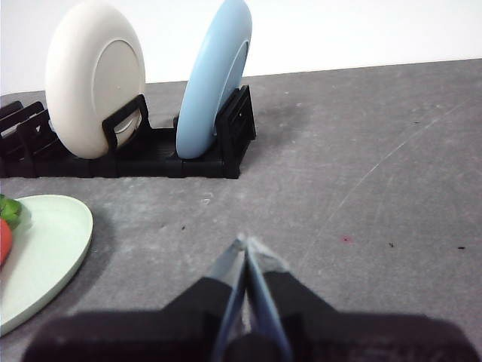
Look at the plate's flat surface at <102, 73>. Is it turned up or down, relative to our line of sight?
down
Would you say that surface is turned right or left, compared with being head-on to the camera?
right
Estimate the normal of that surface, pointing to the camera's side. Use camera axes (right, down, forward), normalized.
[0.97, 0.25, -0.07]
